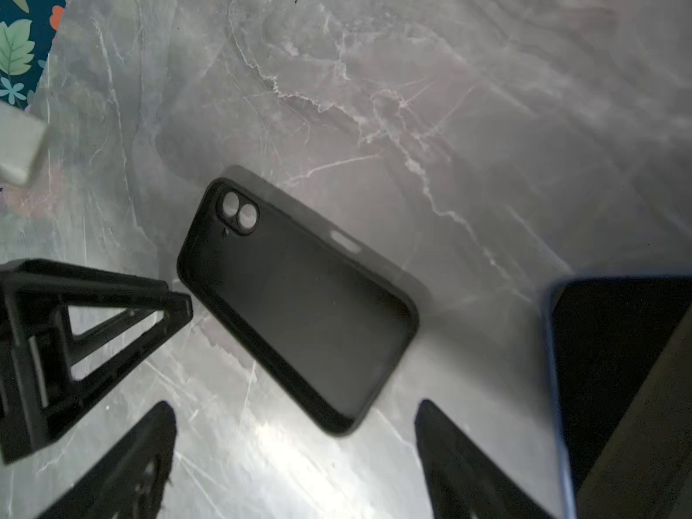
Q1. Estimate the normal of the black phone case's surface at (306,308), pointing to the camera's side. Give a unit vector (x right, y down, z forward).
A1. (-0.29, -0.12, -0.95)

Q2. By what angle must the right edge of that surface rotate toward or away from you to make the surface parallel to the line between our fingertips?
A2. turn it 28° away from me

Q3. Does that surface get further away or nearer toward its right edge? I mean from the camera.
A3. nearer

